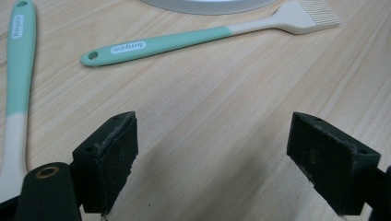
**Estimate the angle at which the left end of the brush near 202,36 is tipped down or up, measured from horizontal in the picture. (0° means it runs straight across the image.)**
down by 11 degrees

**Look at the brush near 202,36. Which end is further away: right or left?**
right

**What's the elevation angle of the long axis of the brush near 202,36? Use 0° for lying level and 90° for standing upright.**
0 degrees

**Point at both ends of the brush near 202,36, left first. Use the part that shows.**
80,61 and 341,9

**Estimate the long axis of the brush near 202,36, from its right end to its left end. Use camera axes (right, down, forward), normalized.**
[-0.95, 0.25, -0.16]

